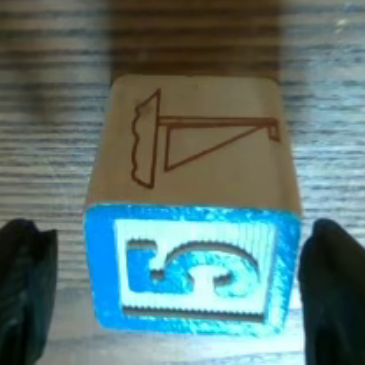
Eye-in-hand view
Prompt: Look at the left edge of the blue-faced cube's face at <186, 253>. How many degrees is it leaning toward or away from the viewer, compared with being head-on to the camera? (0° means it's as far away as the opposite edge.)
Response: 6 deg away

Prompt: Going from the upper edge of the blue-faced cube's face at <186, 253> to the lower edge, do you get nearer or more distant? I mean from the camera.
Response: More distant

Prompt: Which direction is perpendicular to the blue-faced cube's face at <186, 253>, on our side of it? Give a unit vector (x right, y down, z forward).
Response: (-0.08, 0.62, -0.78)

